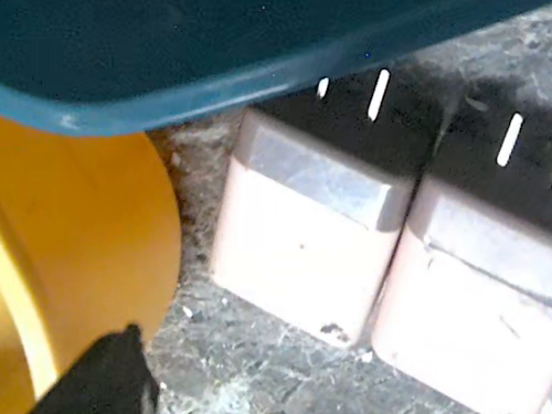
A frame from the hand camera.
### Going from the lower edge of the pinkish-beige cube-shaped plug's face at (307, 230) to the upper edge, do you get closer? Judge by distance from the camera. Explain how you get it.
Normal (right, down, forward): [-0.38, 0.46, -0.80]
Result: Yes

